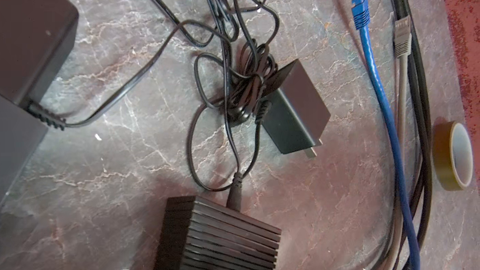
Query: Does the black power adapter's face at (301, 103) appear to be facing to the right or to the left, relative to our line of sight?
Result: Right
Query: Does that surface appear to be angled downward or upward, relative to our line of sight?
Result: Up
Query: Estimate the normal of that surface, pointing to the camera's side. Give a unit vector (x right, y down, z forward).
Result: (0.70, -0.26, -0.67)
